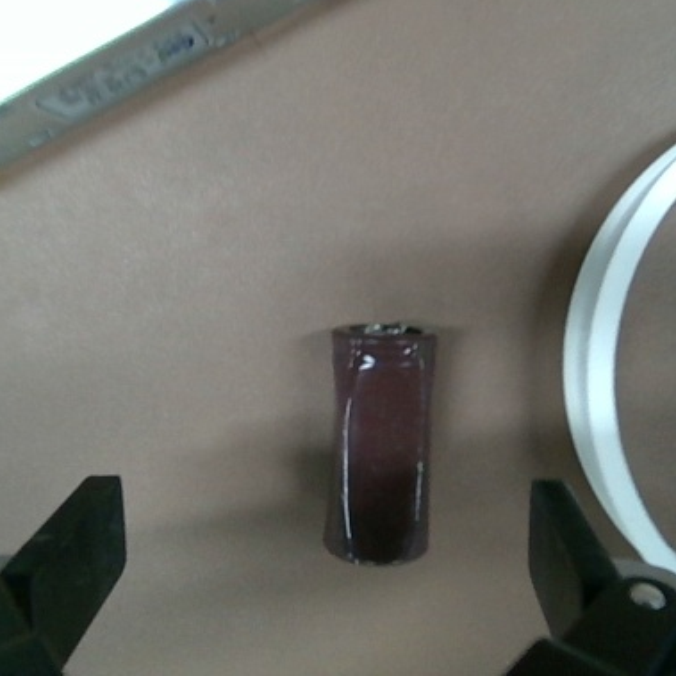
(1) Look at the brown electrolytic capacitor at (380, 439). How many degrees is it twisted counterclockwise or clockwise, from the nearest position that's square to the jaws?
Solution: Clockwise by 3°
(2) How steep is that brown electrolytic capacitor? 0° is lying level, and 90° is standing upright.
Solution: 0°
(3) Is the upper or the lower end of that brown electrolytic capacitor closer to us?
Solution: The upper end
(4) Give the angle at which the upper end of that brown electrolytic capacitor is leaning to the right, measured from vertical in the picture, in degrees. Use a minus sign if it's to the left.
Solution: 2
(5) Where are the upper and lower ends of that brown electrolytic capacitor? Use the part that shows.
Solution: (384, 324) and (375, 563)
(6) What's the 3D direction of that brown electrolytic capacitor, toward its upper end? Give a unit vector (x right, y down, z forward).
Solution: (0.03, -0.99, -0.14)
